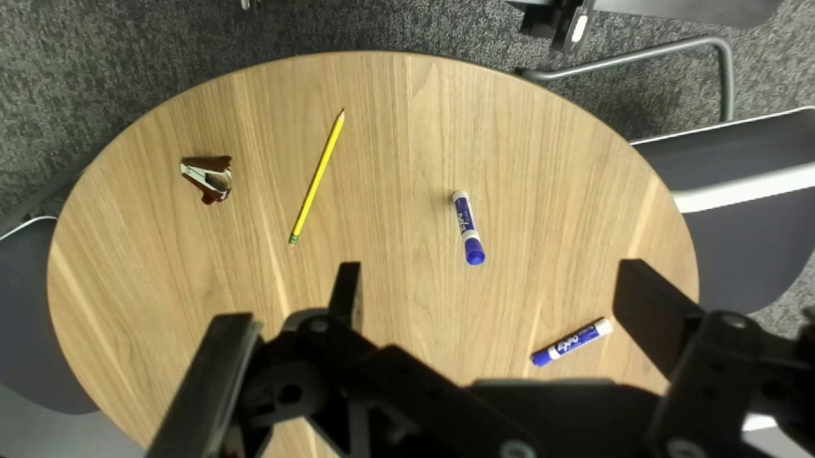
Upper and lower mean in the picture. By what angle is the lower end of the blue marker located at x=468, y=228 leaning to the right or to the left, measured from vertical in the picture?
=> Right by 14°.
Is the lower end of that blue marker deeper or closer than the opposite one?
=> Closer.
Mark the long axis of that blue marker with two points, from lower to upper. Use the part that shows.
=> x=477, y=265 and x=458, y=191
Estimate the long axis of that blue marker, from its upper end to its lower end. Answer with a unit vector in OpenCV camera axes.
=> [0.06, 0.63, -0.77]
